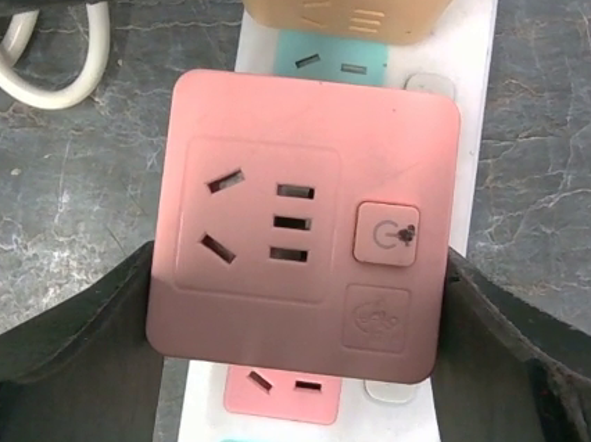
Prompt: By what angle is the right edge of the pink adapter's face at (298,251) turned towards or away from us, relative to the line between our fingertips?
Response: 0 degrees.

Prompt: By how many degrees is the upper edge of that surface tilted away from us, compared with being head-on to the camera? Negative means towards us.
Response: -4

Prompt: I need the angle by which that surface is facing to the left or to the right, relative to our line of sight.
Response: 1 degree left.

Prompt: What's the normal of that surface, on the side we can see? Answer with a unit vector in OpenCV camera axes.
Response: [-0.02, 0.02, -1.00]

